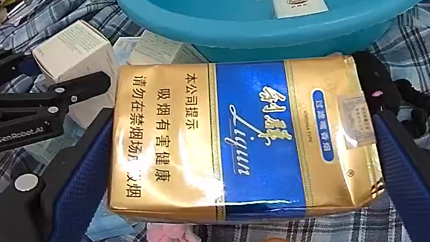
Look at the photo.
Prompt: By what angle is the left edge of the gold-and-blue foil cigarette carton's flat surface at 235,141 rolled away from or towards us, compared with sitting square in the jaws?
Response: towards by 4 degrees

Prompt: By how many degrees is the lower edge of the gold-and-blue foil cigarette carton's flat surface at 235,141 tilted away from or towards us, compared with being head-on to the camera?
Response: towards by 17 degrees

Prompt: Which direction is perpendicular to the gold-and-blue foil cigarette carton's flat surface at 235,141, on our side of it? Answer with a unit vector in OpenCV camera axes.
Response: x=0.00, y=-0.35, z=-0.94

